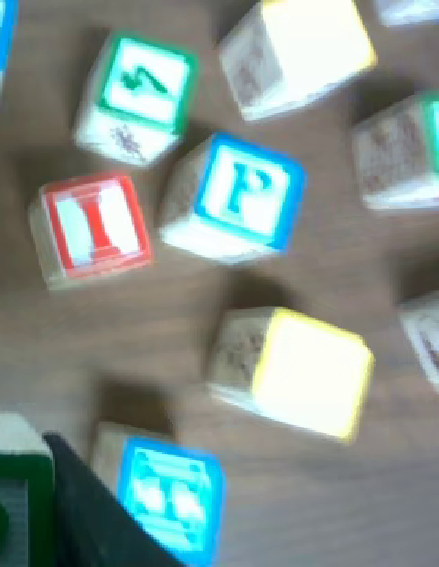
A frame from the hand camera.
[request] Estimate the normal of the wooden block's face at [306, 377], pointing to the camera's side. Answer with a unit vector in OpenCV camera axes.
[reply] x=0.46, y=-0.12, z=-0.88
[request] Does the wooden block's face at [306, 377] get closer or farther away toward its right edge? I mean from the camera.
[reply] Farther away.
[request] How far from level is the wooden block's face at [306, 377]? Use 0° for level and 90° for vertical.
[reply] 1°.
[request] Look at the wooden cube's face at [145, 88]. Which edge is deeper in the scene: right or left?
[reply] The right edge.
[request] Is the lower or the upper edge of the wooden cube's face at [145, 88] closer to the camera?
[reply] The lower edge.
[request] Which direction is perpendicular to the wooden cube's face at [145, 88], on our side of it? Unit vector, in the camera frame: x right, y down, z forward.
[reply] x=0.46, y=-0.09, z=-0.88
